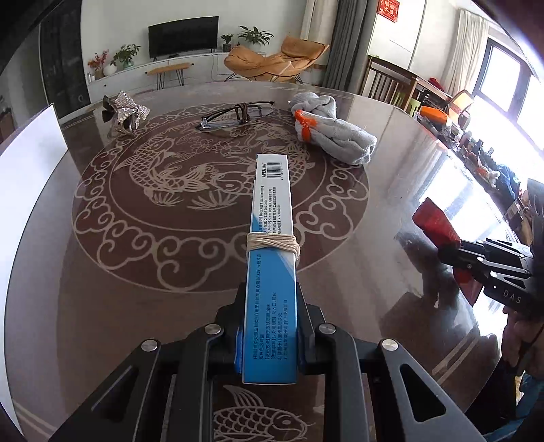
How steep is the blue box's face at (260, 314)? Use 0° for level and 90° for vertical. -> 6 degrees.
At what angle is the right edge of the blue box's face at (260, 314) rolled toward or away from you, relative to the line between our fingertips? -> Toward me by 1 degree.
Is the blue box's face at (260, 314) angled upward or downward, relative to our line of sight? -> Upward.
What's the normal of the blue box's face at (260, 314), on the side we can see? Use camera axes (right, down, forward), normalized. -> (0.01, -0.64, -0.77)
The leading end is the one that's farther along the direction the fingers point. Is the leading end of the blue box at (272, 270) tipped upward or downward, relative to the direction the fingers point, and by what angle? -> Upward by 39 degrees.
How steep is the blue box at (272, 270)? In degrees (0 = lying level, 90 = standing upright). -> 0 degrees.
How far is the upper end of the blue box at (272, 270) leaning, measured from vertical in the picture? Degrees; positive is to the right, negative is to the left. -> 1
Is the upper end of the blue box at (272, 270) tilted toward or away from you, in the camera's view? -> Away from me.
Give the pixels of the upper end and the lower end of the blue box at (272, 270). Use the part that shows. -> (273, 154) and (270, 384)
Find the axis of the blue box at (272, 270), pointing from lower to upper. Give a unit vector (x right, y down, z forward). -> (0.01, -0.77, 0.64)
